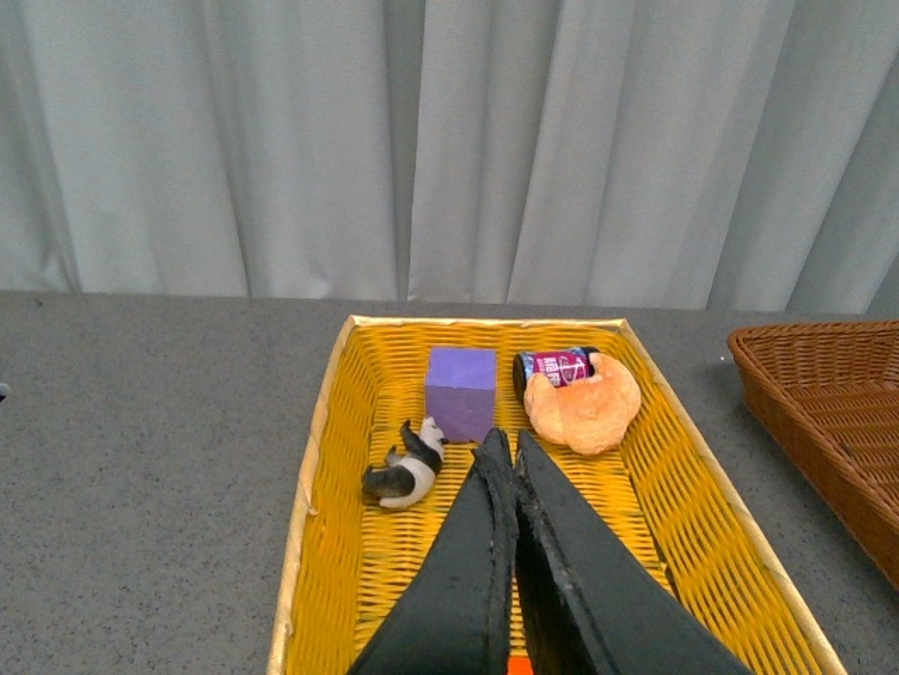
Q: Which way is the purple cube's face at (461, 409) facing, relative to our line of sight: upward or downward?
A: down
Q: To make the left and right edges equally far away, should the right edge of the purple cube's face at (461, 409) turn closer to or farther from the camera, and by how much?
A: turn it farther from the camera by 3°
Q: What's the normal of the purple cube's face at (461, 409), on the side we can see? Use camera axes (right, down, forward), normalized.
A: (-0.05, 0.55, -0.83)
